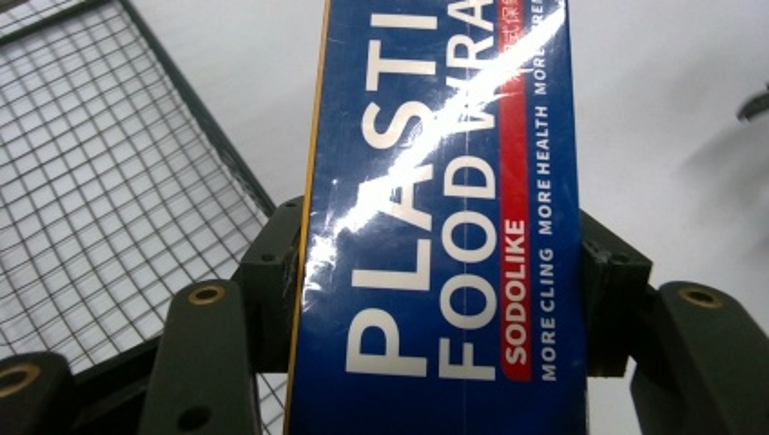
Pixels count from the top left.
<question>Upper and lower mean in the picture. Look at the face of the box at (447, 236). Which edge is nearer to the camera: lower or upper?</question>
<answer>lower</answer>
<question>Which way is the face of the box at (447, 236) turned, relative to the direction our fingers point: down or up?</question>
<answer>up</answer>
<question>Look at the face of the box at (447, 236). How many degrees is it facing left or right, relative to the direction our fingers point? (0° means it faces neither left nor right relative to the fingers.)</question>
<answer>left by 1°</answer>
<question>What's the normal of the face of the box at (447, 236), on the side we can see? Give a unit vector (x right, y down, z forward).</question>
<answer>[-0.01, -0.25, -0.97]</answer>
